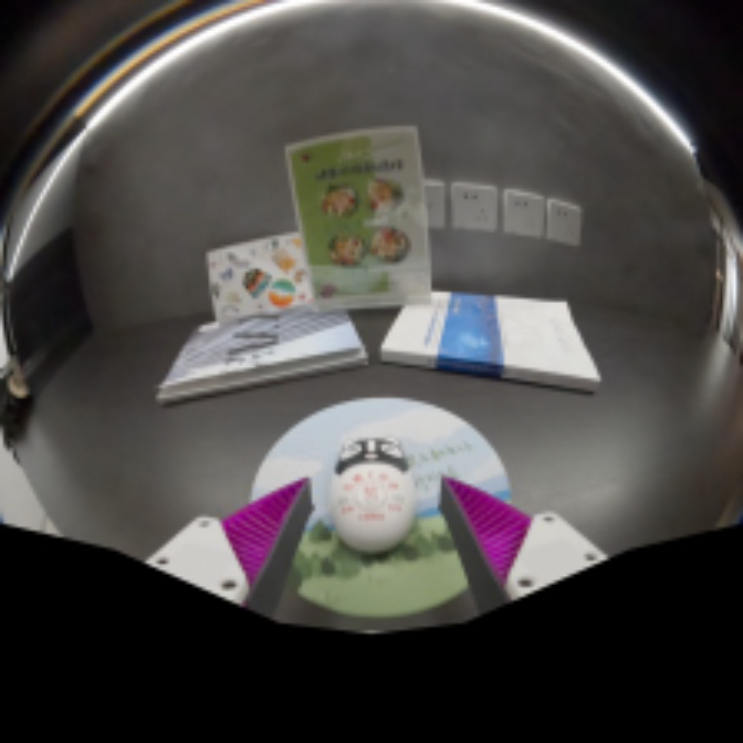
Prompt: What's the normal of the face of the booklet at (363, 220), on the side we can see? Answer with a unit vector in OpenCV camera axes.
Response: x=-0.10, y=0.57, z=-0.81

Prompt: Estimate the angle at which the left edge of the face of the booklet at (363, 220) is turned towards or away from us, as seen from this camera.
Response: 7° away

